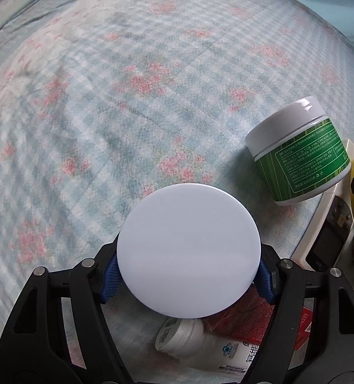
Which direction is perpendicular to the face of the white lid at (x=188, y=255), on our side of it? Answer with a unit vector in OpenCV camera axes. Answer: x=-0.04, y=-0.17, z=-0.99
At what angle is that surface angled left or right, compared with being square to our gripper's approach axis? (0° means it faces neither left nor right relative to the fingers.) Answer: right by 1°
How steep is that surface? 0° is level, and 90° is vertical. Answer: 5°
